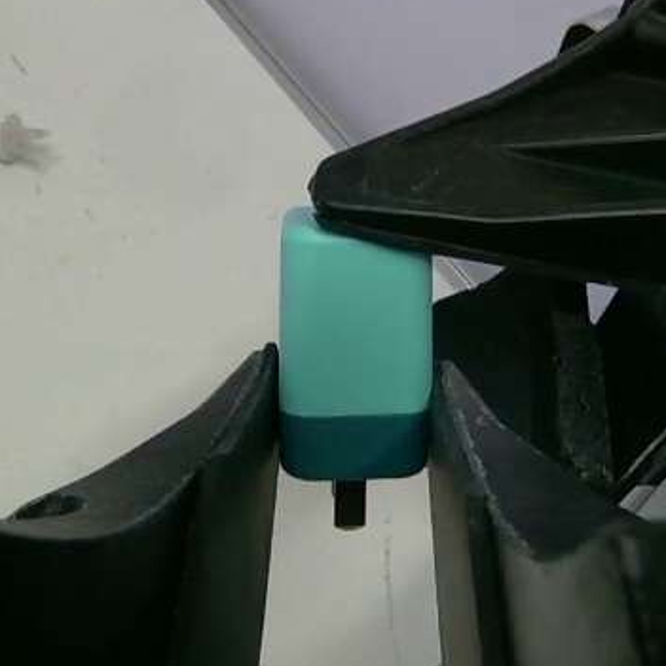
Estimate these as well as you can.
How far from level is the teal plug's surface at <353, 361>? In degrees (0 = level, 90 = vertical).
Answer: 56 degrees.
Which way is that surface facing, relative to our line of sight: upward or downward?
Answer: Downward.
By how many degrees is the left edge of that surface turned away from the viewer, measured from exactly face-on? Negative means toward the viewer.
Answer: -2
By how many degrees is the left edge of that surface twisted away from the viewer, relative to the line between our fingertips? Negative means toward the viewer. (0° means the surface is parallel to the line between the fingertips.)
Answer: -5
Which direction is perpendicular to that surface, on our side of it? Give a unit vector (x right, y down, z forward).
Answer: (0.01, 0.21, -0.98)
